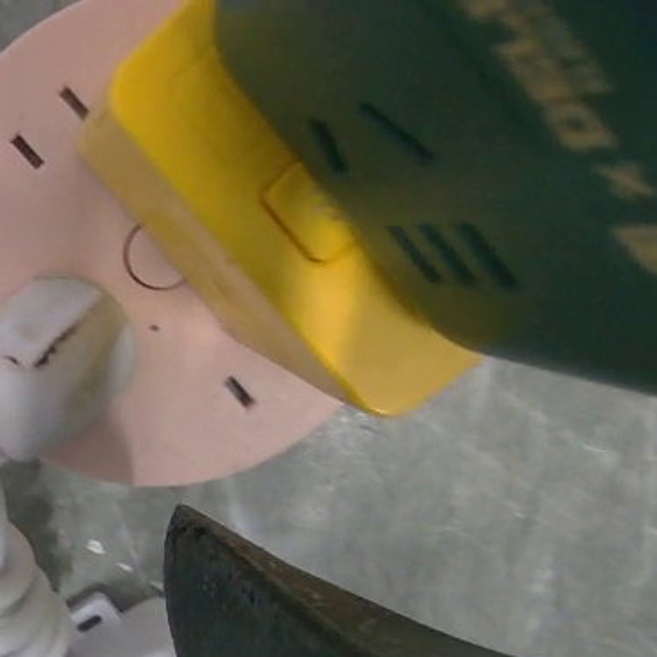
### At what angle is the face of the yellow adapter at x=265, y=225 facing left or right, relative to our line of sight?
12 deg right.

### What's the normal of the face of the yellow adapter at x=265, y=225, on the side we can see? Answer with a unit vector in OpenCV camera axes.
x=0.28, y=0.16, z=-0.95

